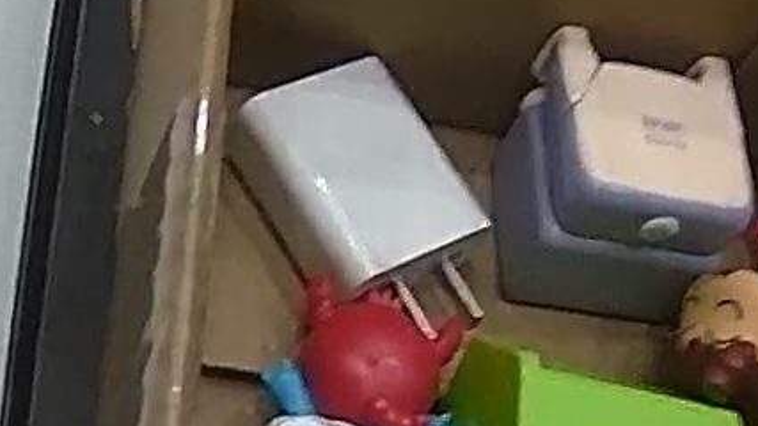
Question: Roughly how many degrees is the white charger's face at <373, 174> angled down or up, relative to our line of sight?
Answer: up by 32°

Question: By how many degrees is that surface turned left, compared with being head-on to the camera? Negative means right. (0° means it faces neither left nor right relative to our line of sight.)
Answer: -20

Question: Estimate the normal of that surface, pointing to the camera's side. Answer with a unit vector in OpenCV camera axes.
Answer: (0.30, -0.49, -0.82)

